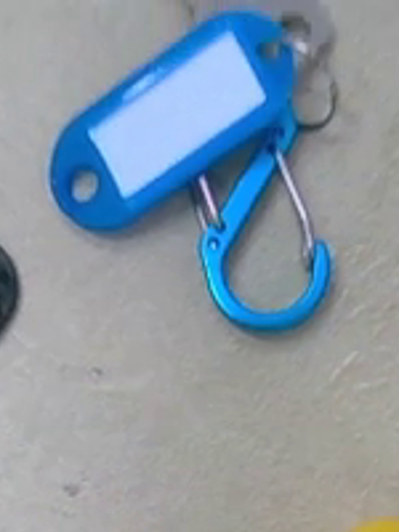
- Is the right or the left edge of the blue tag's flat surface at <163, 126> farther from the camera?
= Left.
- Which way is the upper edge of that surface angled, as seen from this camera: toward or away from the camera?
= Away.
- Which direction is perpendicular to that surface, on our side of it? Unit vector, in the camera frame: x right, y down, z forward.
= [-0.25, -0.21, -0.94]
